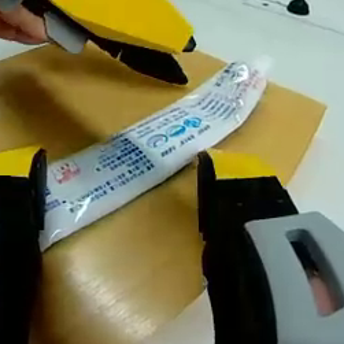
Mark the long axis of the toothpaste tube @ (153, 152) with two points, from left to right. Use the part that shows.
(26, 223) and (268, 61)
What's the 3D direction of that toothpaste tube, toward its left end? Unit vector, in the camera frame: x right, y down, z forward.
x=-0.70, y=0.55, z=-0.45
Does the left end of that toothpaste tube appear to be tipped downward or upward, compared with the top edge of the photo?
Down
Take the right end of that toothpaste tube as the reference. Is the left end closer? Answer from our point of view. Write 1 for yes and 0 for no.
1
